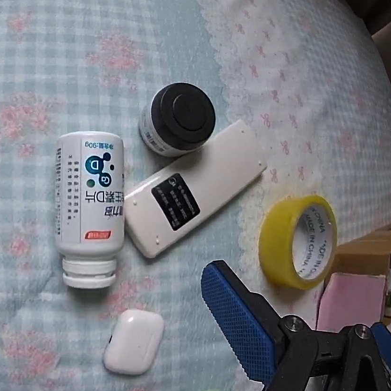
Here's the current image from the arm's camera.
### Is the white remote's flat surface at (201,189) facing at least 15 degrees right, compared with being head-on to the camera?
Yes.

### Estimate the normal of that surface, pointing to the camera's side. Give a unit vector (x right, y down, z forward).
x=0.49, y=-0.09, z=-0.87

